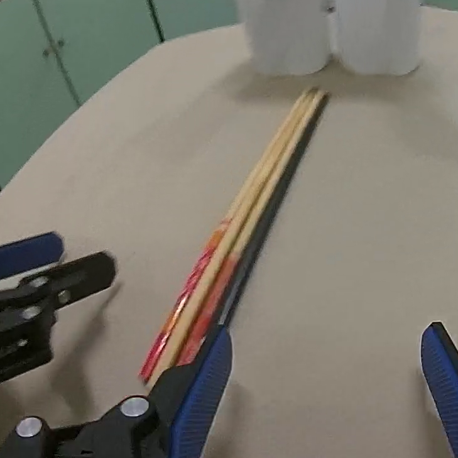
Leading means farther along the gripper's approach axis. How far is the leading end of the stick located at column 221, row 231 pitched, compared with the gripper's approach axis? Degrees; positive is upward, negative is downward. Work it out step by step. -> Ends: upper column 312, row 88; lower column 140, row 379
Axis, lower to upper (right, down, forward): x=0.41, y=-0.70, z=0.58
Fingers: x=0.24, y=-0.25, z=0.94
Result: 32
